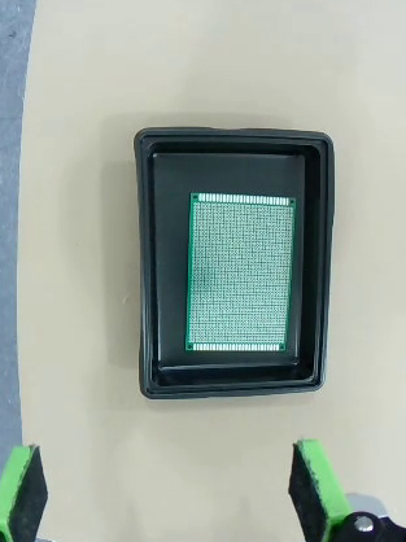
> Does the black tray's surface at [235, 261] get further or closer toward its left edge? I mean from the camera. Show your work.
Normal (right, down, forward): (0.12, 0.14, -0.98)
Result: Closer.
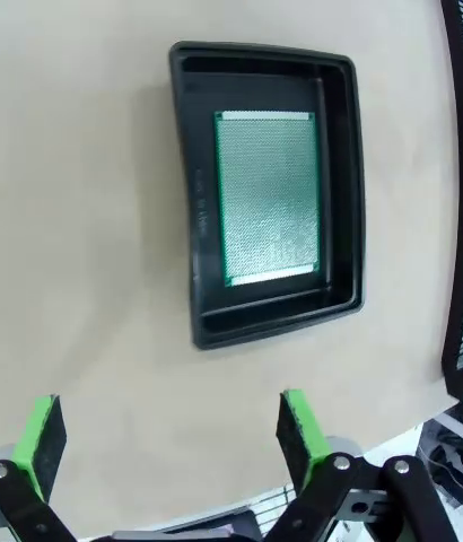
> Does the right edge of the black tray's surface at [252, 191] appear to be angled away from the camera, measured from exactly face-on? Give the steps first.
Normal (right, down, forward): (0.40, 0.22, -0.89)
Result: Yes.
